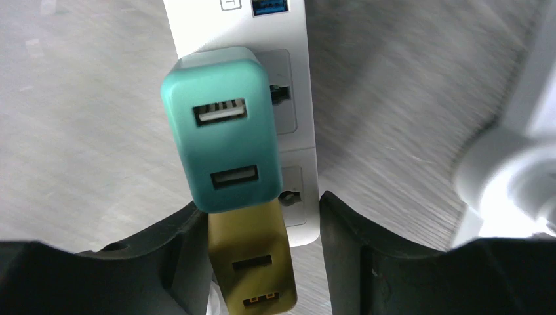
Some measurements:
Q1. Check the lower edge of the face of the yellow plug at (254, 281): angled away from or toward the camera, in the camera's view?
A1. away

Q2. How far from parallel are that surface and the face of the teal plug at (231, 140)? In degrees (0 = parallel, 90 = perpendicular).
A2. 3°

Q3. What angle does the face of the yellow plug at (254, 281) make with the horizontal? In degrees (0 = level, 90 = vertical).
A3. 12°

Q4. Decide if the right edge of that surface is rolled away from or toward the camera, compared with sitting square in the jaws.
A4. away

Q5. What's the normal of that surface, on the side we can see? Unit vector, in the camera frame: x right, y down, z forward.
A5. x=0.20, y=0.36, z=-0.91

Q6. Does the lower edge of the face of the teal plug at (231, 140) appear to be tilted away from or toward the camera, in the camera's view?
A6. away

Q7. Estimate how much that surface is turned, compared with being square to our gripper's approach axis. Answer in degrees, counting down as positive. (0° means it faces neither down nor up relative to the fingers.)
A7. -25

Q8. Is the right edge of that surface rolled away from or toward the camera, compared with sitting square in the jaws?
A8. away

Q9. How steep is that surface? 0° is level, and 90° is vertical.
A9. 11°

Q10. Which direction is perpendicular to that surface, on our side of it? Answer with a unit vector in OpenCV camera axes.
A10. x=0.21, y=0.41, z=-0.89

